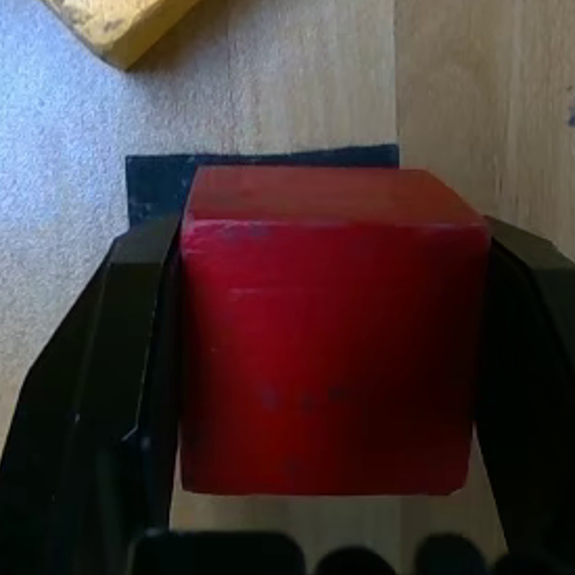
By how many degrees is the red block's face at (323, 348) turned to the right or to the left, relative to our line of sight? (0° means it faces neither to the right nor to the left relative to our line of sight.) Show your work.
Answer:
Normal (right, down, forward): [0.06, 0.32, -0.94]
Result: 6° right.
